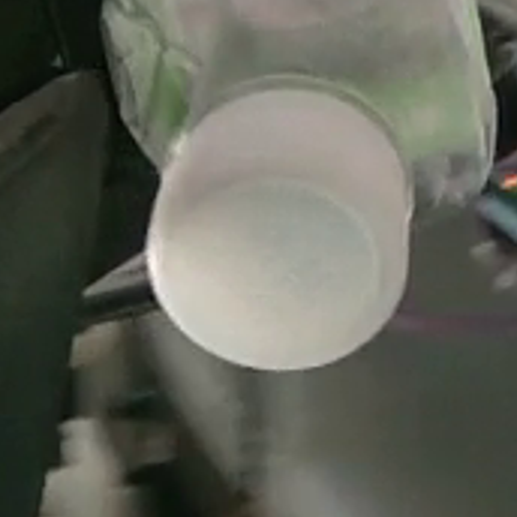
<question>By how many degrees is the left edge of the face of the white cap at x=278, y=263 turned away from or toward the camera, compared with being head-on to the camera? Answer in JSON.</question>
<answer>{"direction": "away", "degrees": 5}</answer>
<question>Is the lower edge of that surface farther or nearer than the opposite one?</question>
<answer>Farther</answer>
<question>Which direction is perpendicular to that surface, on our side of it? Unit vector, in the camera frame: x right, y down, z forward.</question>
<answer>x=-0.09, y=0.51, z=-0.86</answer>
